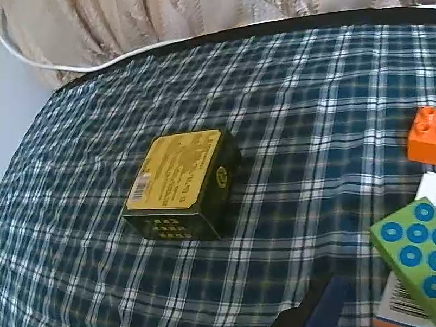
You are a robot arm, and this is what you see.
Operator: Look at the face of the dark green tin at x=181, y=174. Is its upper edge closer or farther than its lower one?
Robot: Farther
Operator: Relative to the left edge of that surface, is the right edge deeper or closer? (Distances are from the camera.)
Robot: Closer
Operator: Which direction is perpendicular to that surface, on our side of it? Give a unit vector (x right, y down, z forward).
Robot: x=-0.39, y=-0.64, z=-0.66
